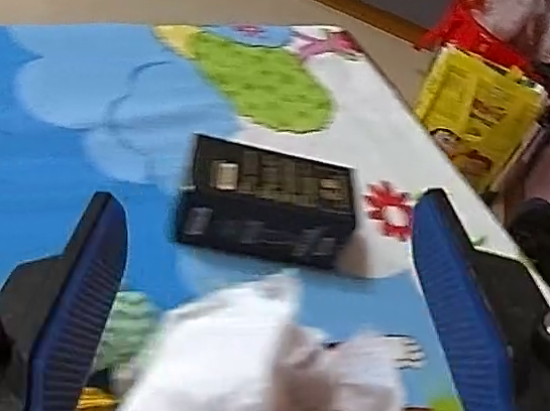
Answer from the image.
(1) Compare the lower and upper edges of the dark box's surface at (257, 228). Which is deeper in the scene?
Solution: lower
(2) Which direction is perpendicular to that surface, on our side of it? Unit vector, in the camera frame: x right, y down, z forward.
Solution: [0.02, 0.71, -0.70]
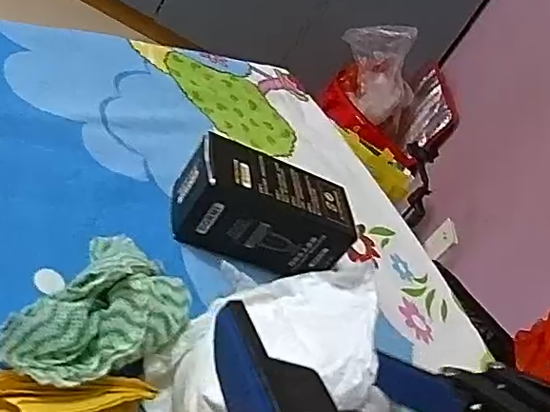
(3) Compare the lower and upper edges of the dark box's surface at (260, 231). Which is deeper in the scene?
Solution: lower
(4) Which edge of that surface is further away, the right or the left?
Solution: right
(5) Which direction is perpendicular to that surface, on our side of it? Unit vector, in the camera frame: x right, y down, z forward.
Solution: [0.14, 0.64, -0.75]
